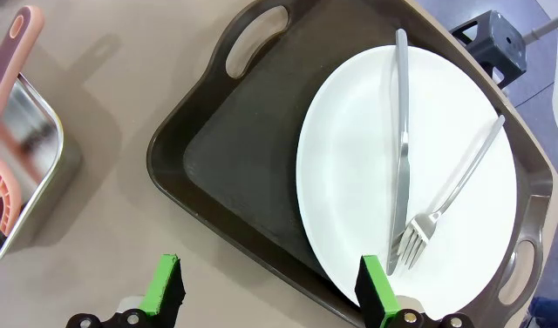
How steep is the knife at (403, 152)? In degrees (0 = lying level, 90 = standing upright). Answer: 3 deg
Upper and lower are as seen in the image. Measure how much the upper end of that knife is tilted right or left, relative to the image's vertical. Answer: right by 2 deg
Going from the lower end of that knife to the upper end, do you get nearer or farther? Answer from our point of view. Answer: farther
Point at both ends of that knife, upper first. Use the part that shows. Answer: (400, 29) and (393, 275)
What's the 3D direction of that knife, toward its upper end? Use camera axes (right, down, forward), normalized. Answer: x=0.09, y=-0.99, z=0.13
